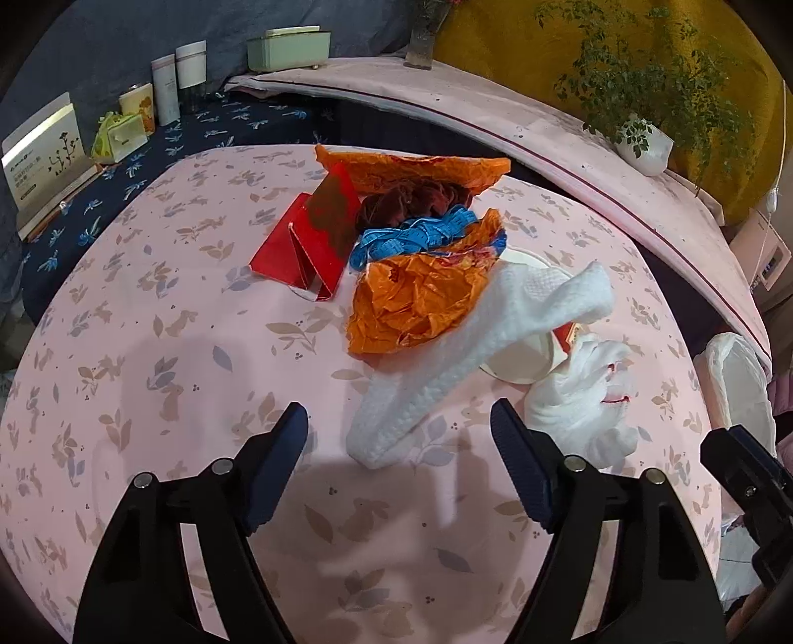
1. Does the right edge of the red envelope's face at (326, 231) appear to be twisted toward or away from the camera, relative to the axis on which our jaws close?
Away from the camera
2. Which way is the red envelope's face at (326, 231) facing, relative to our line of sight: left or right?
Right
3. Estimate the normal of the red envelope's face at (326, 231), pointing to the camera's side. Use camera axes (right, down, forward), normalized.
(0.93, -0.06, -0.36)
